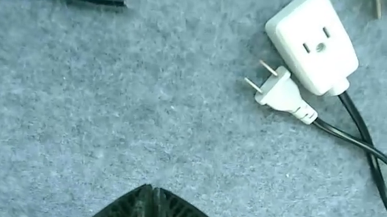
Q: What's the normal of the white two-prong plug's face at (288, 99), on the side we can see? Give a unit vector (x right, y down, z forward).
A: x=0.20, y=0.39, z=-0.90
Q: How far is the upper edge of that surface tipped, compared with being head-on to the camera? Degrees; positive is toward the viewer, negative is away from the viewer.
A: 25
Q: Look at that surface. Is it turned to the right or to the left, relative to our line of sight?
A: to the right
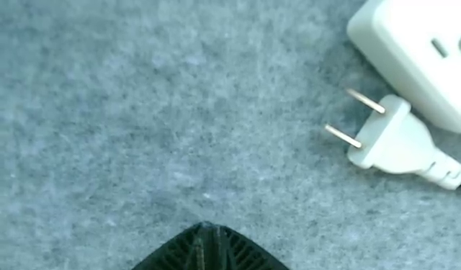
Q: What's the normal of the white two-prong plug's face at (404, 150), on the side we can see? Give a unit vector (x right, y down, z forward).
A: x=0.16, y=0.28, z=-0.95
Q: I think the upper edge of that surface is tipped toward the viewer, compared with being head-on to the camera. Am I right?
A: yes
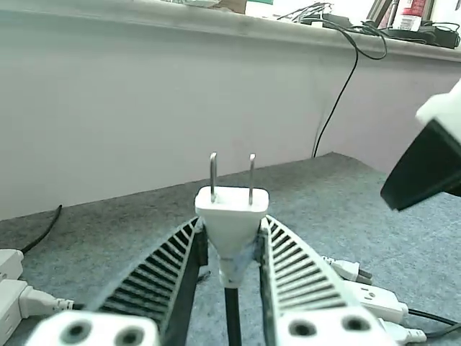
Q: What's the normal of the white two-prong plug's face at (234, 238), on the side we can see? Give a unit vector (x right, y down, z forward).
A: x=-0.09, y=0.49, z=-0.87
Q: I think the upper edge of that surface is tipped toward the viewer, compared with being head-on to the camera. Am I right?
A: yes
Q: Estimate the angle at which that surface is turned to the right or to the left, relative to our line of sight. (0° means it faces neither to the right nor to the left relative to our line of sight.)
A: to the left by 6°
